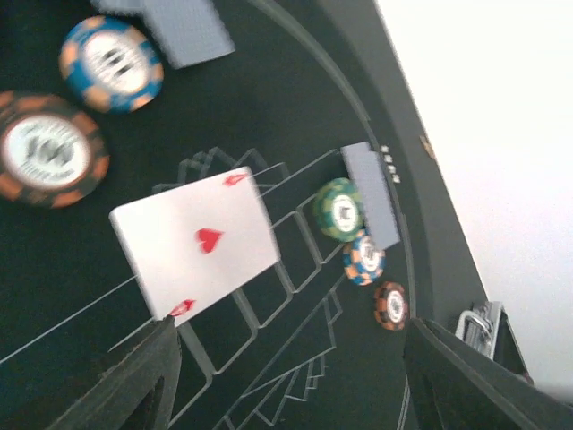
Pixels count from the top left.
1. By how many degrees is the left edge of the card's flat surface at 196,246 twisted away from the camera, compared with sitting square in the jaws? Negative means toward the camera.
-46
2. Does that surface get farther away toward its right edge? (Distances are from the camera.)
Yes.
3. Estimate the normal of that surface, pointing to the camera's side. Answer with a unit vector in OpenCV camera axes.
x=0.71, y=-0.16, z=-0.69
